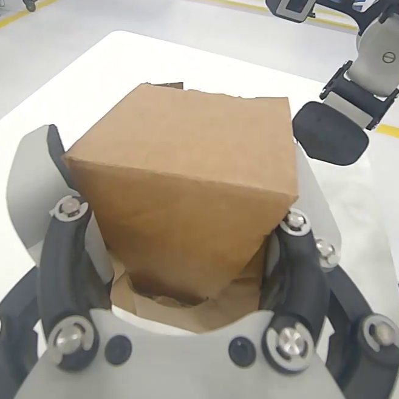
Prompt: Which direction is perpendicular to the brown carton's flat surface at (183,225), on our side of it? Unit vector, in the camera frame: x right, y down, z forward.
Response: [-0.20, 0.66, -0.72]

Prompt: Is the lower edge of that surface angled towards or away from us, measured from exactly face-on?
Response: away from us

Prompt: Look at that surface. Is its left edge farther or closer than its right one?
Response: farther

